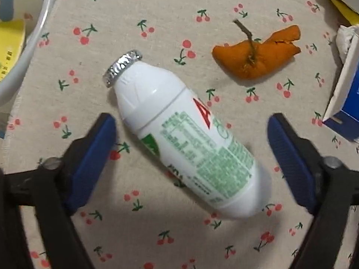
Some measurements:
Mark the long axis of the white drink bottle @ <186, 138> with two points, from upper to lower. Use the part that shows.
<118, 59> and <259, 211>
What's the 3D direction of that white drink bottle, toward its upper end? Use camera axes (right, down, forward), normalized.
x=-0.66, y=-0.74, z=-0.15
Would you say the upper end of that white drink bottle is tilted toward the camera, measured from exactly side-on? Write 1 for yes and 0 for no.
1
